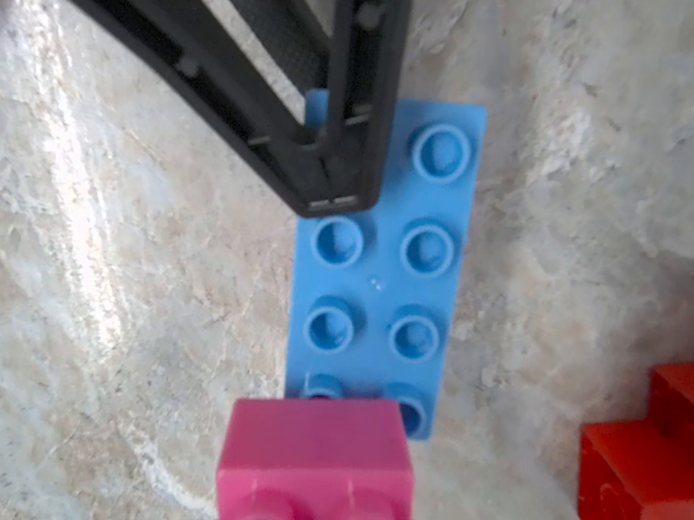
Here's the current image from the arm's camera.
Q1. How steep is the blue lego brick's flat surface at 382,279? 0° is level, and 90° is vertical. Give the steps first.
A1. Normal (right, down, forward): [0.03, 0.30, -0.95]
Up: [0.03, 0.30, -0.95]
Result: 0 deg.

